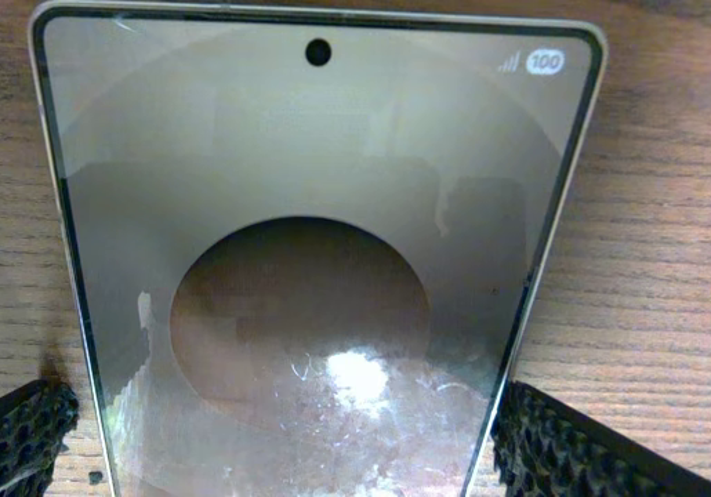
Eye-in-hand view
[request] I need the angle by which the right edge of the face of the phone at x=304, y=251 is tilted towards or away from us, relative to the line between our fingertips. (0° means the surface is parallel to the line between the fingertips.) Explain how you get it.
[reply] Normal (right, down, forward): x=0.16, y=0.41, z=-0.90
Line between the fingertips: x=0.99, y=0.01, z=0.16
Result: away from us by 1 deg
